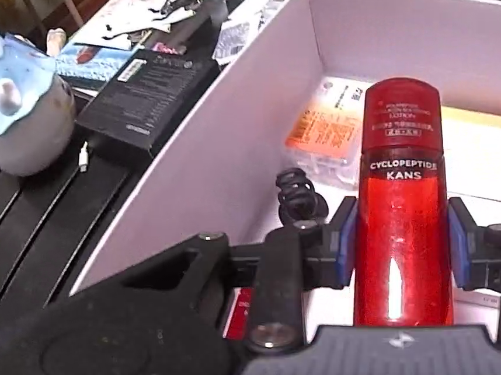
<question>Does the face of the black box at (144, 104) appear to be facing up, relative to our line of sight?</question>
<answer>Yep</answer>
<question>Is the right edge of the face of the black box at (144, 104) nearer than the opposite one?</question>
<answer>Yep</answer>
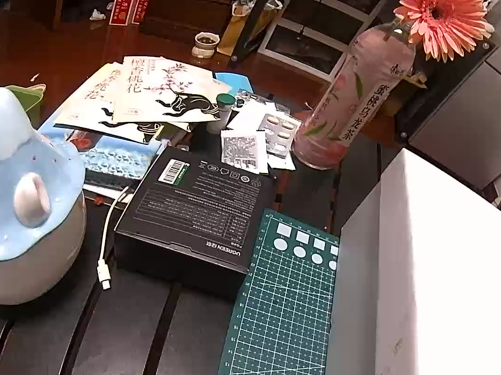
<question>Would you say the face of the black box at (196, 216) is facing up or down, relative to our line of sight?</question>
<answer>Up</answer>
